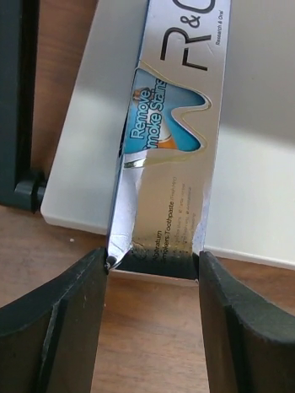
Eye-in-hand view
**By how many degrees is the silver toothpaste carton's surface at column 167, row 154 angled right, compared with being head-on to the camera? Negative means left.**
8

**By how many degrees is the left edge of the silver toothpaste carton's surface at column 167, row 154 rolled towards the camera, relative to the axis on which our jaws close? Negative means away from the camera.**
7

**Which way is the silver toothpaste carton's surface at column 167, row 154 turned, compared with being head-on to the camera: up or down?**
Up

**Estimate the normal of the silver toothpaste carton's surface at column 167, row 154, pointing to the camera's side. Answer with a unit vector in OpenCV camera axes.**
(0.06, -0.26, -0.96)

